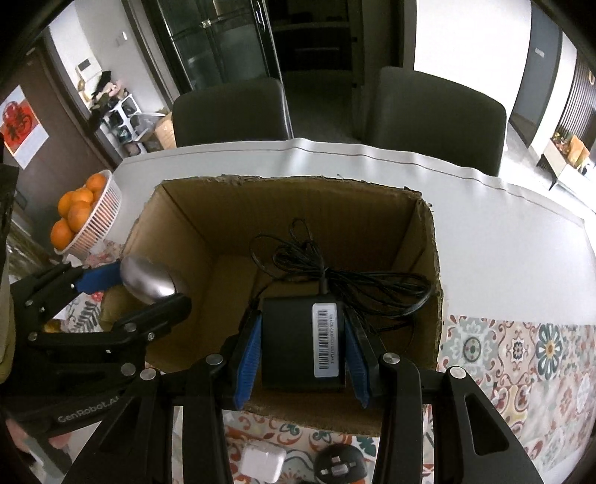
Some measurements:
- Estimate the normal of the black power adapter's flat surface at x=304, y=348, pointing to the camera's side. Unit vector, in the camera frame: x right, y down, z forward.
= (-0.10, -0.43, -0.90)
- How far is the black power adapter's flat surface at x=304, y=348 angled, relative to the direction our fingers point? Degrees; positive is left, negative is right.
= 6
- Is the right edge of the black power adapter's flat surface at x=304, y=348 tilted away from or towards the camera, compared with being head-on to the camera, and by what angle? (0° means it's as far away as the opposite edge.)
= towards the camera by 4 degrees
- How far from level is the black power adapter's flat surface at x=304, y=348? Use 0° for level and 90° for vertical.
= 6 degrees
